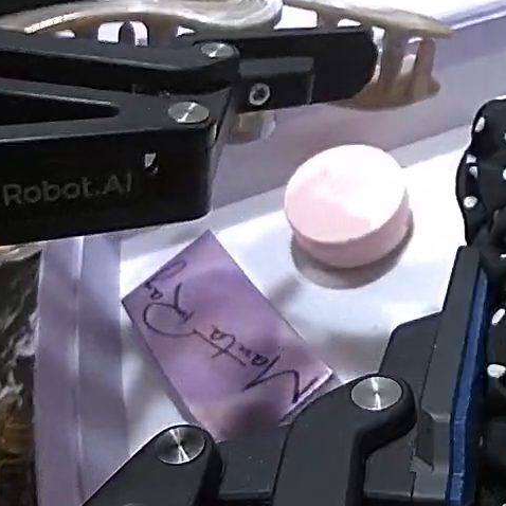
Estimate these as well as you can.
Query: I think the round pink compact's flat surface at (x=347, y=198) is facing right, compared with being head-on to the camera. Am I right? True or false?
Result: False
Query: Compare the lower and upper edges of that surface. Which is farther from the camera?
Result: The upper edge
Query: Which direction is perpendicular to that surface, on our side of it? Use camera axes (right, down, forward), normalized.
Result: x=-0.36, y=-0.50, z=-0.79
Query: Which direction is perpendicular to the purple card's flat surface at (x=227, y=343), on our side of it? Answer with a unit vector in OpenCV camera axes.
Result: x=-0.37, y=-0.55, z=-0.75
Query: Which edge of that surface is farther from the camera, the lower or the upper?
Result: The upper edge
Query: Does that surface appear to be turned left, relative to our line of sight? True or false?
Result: True
